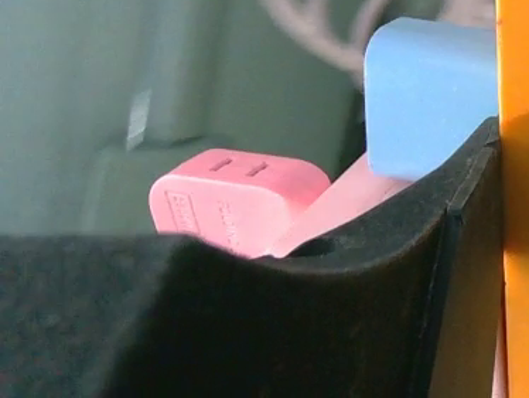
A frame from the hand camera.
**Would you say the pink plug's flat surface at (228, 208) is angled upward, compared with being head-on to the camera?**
No.

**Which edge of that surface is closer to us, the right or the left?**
The right edge.

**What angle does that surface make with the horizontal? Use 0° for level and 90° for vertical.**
34°.

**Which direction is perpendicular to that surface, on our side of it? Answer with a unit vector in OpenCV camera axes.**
x=-0.64, y=0.45, z=-0.63

